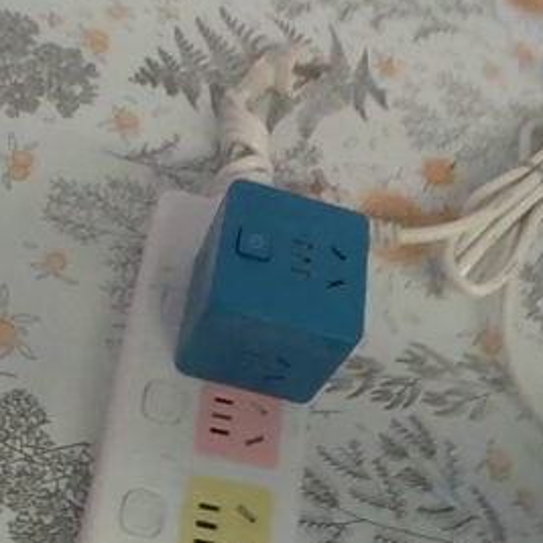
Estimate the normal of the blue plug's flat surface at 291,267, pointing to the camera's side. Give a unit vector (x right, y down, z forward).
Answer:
(0.30, -0.46, -0.84)
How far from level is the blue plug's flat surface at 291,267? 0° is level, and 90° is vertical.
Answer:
2 degrees
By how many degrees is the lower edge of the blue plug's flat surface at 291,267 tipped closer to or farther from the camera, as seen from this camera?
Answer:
29 degrees closer to the camera
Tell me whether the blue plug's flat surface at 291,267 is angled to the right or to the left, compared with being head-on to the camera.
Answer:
to the right
